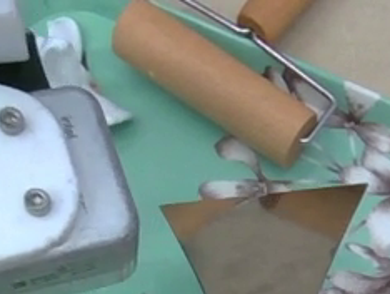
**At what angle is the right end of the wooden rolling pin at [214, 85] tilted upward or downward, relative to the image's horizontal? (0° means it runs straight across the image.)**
31° downward

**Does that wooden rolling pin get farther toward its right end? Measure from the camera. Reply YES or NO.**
NO

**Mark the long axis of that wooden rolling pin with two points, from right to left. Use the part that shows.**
[306, 140] and [115, 25]

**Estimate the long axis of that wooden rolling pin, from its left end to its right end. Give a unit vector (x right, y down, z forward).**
(0.81, 0.46, -0.37)

